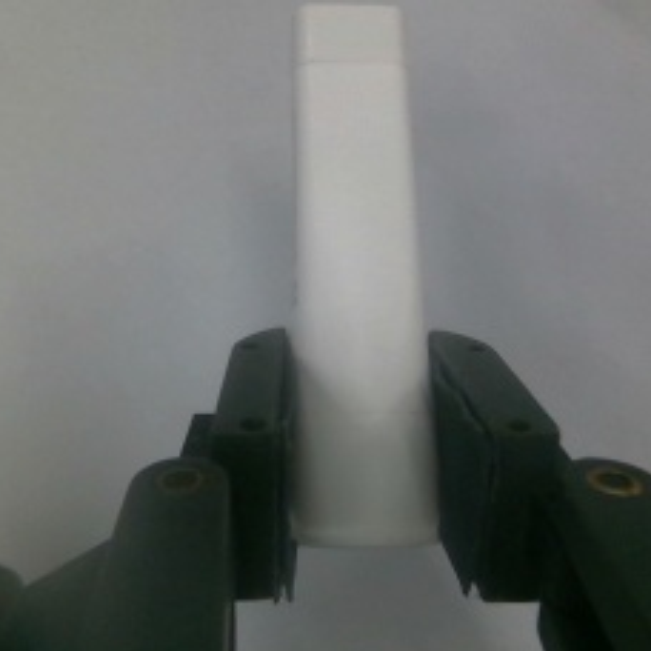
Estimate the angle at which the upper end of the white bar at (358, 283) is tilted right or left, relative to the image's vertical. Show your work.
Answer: Ends: upper (345, 4); lower (368, 543)
Result: left by 2 degrees
